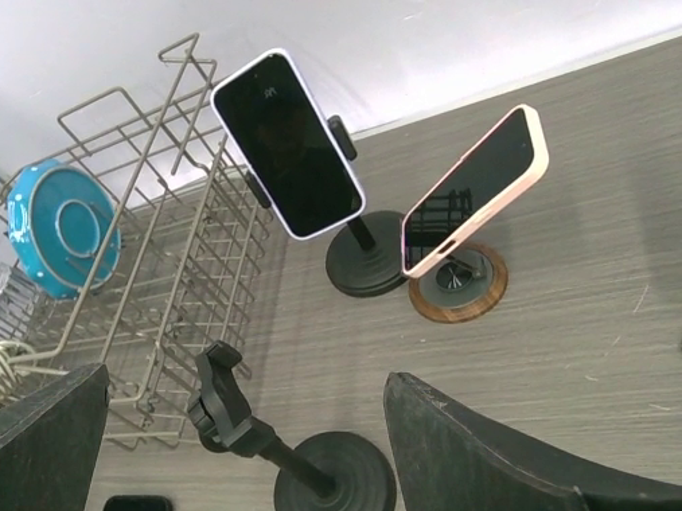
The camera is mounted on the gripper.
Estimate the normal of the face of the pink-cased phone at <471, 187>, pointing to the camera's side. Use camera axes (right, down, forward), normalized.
x=-0.86, y=-0.35, z=-0.37

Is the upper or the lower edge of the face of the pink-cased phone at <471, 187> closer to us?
The lower edge

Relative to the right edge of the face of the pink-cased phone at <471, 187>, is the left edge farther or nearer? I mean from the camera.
Farther

